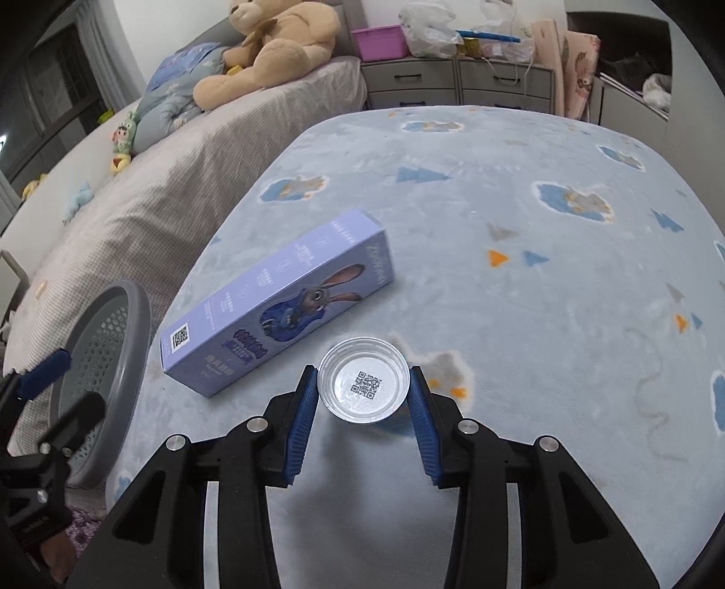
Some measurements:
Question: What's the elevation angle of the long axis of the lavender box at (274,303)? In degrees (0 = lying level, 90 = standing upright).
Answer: 1 deg

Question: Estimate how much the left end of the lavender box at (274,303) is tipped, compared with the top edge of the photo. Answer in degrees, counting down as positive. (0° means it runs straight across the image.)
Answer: 33

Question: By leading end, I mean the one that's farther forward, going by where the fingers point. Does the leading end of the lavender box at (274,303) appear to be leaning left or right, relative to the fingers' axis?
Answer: right

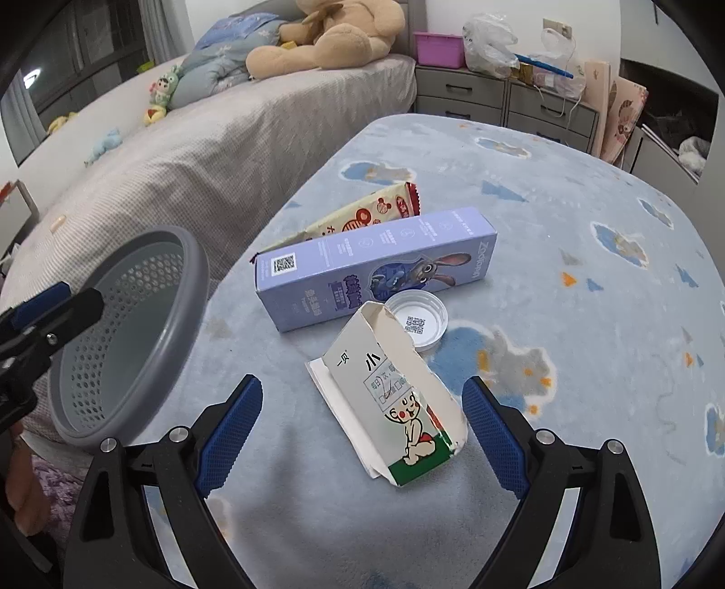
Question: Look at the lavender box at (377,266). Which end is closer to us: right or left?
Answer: left

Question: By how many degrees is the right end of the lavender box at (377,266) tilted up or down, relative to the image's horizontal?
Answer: 15 deg up

